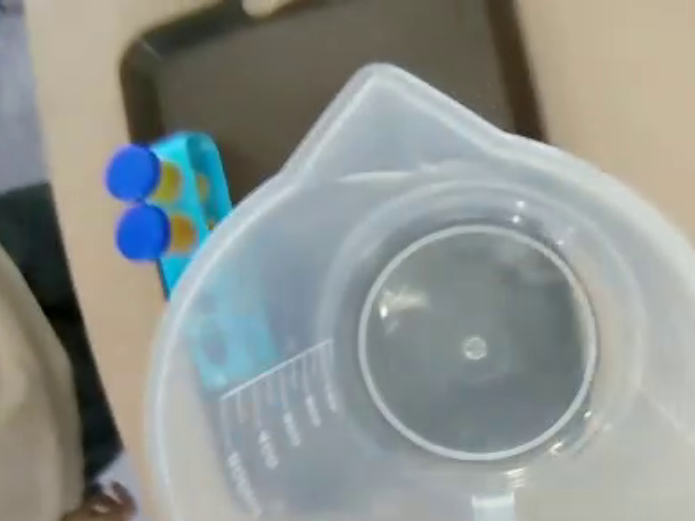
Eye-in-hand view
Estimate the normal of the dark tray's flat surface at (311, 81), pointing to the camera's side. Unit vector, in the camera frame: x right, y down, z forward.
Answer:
x=-0.17, y=0.07, z=-0.98
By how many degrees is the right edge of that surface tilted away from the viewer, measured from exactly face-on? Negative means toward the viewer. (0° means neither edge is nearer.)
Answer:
-13
